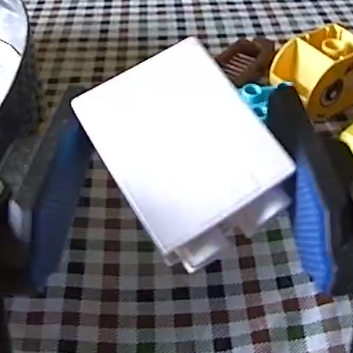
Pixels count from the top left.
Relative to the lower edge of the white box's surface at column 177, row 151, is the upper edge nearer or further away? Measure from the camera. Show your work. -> Normal (right, down, forward): x=-0.01, y=-0.24, z=-0.97
Result: further away
